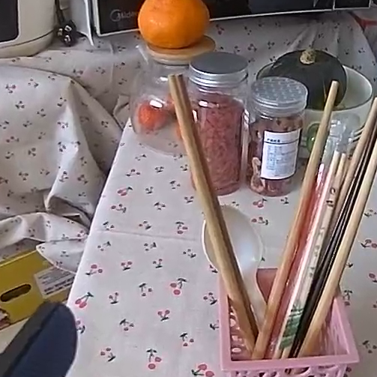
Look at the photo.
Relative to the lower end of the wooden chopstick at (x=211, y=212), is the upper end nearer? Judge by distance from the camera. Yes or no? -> yes
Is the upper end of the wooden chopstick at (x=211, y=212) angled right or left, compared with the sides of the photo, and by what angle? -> left by 17°
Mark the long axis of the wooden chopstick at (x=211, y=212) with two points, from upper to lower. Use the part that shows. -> (x=173, y=74) and (x=254, y=348)
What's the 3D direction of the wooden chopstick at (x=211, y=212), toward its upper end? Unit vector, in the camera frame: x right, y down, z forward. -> [-0.27, -0.91, -0.32]
